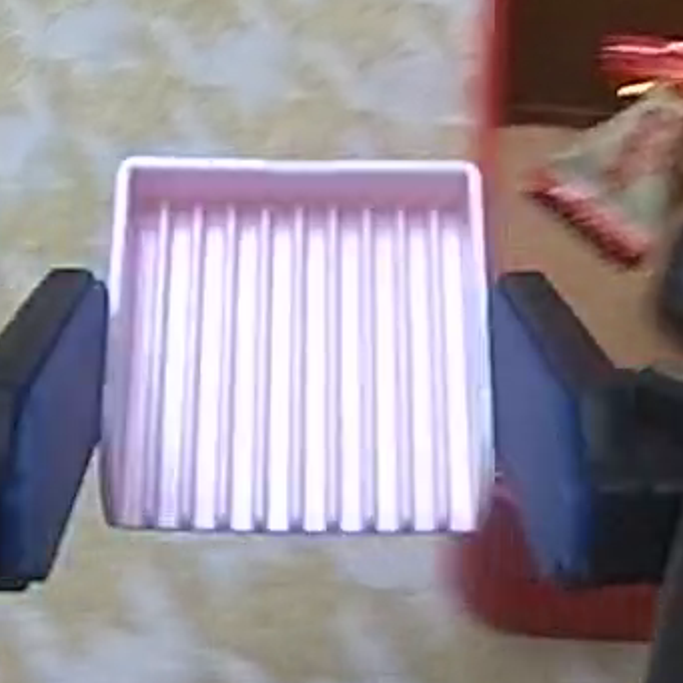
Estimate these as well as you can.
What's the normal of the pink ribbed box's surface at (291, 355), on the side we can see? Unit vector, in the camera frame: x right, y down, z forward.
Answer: (0.03, -0.29, -0.96)
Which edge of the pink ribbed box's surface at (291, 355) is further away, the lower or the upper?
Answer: upper
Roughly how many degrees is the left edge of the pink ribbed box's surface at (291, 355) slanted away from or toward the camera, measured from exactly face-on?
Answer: 0 deg
